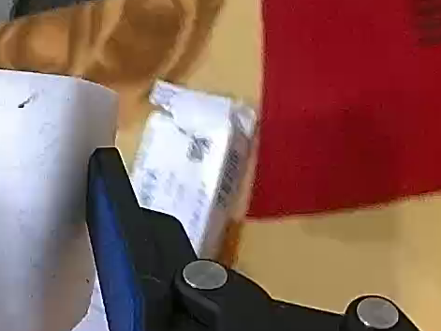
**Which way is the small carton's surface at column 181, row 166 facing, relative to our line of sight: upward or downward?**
up

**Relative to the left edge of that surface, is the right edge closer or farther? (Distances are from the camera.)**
closer

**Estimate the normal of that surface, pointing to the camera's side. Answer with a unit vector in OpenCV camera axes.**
x=-0.31, y=-0.39, z=-0.87

